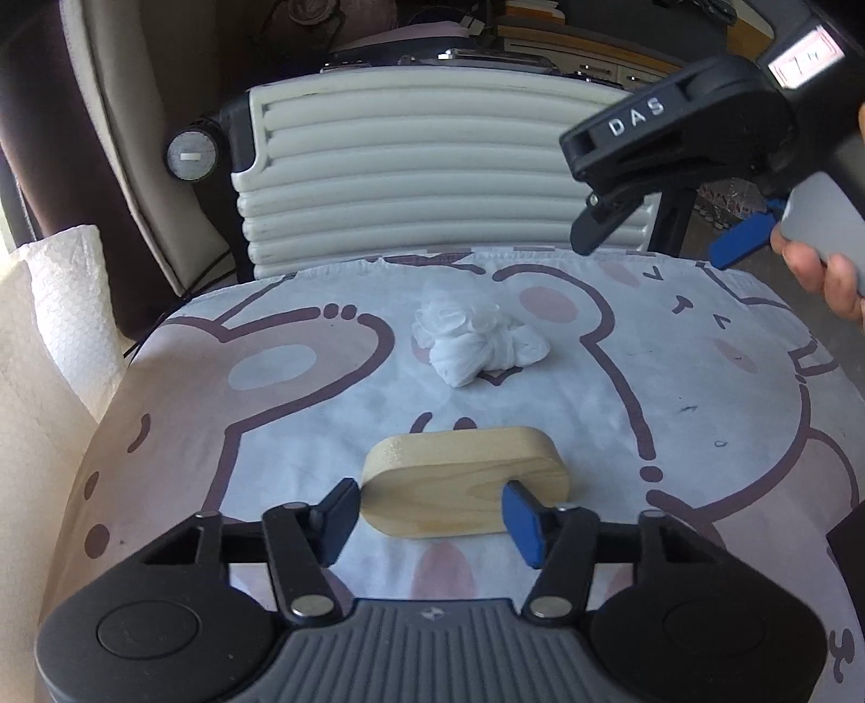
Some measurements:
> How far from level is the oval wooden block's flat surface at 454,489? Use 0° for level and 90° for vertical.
81 degrees
